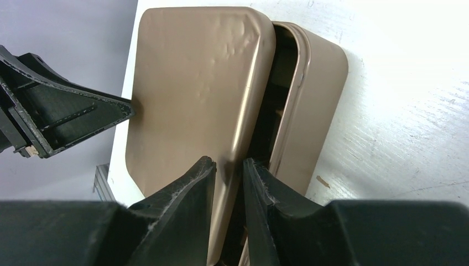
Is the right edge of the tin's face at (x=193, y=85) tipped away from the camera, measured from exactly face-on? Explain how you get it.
Normal (right, down, forward): x=-0.74, y=0.03, z=-0.68
Result: No

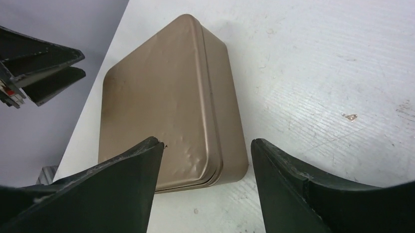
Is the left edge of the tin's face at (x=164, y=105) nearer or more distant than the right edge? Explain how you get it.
Normal (right, down, forward): x=-0.59, y=-0.20, z=-0.78
Result: More distant

